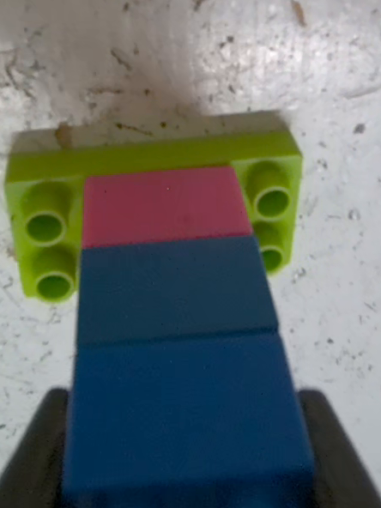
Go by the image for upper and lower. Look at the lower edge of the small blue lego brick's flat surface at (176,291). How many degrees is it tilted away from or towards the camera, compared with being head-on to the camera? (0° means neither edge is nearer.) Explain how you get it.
Normal (right, down, forward): x=0.00, y=-0.73, z=-0.69
Result: 43° towards the camera.

